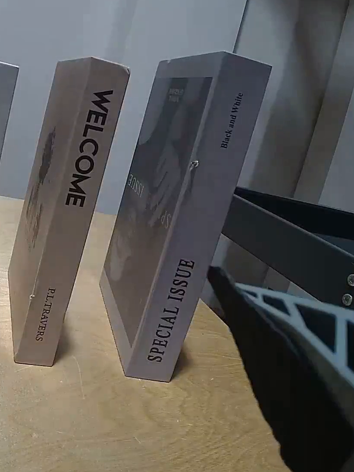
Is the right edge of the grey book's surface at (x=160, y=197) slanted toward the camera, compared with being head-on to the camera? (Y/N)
Y
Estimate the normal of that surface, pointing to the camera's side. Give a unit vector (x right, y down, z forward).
(-0.91, -0.18, -0.38)
